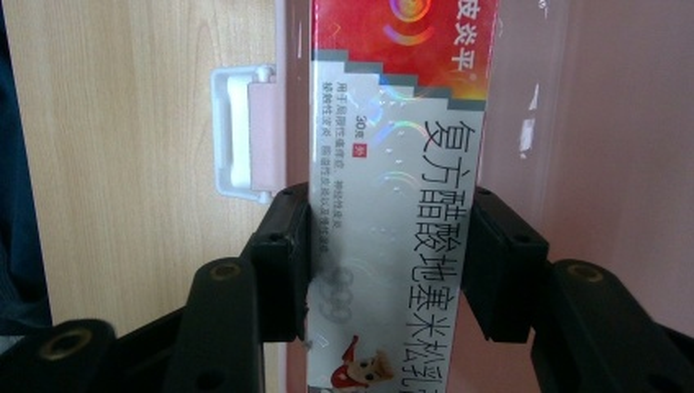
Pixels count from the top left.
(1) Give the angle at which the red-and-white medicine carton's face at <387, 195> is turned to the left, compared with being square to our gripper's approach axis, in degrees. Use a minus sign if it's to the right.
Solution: 5
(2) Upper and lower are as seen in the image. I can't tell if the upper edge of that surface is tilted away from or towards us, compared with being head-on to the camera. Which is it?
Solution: Towards.
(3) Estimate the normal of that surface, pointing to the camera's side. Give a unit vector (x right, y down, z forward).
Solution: [-0.09, 0.26, -0.96]
